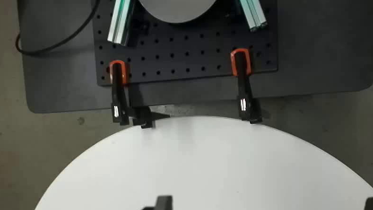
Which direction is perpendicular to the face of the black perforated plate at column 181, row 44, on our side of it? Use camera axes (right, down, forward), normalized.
x=-0.26, y=-0.08, z=-0.96

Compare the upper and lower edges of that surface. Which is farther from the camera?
upper

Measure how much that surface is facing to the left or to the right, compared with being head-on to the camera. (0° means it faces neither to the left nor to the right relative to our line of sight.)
16° left

